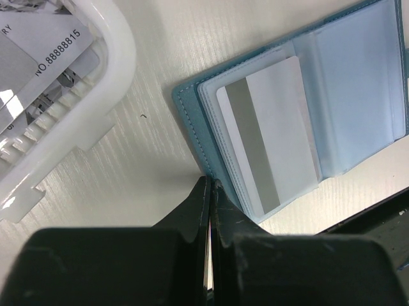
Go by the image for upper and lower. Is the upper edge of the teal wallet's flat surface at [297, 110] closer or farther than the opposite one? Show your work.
Normal (right, down, forward): (0.30, 0.25, -0.92)
Result: Closer
